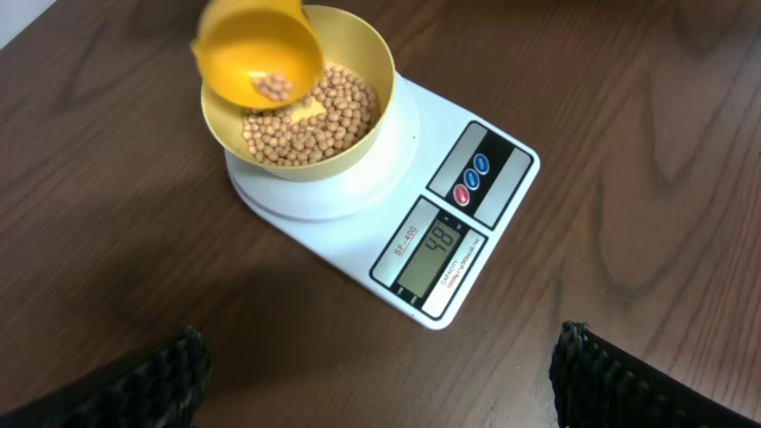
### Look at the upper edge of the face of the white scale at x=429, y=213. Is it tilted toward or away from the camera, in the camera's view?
away from the camera

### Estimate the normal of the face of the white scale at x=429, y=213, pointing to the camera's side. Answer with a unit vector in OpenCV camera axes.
[0.03, -0.30, -0.95]

